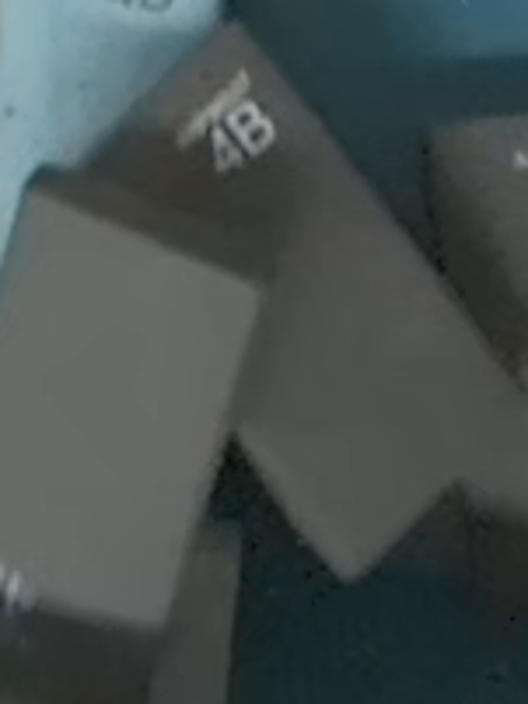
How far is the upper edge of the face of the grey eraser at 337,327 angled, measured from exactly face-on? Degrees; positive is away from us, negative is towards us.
-5
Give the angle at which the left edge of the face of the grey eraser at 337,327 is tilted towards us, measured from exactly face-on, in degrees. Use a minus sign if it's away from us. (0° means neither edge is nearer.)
8
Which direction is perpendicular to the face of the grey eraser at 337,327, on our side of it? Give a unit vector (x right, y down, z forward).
x=0.11, y=0.09, z=-0.99
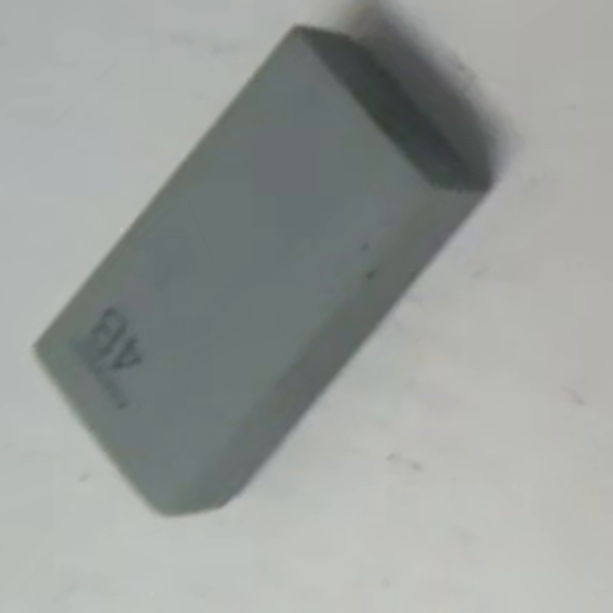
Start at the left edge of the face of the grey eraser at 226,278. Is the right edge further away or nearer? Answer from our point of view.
nearer
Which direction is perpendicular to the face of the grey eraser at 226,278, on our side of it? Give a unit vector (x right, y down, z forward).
x=-0.59, y=0.06, z=-0.80
